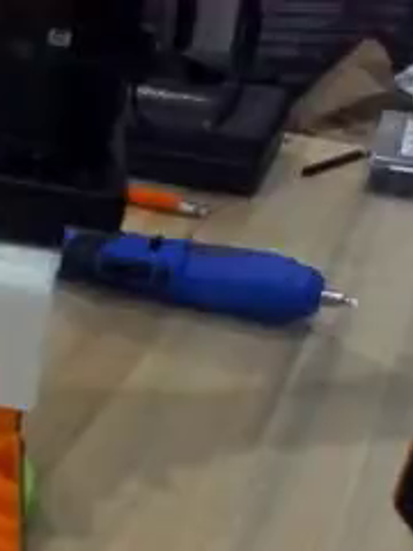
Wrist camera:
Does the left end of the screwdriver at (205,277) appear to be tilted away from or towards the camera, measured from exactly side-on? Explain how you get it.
Ends: left (63,251); right (356,305)
Axis, right to left (right, down, forward): (-0.97, -0.20, 0.16)
Result: Away
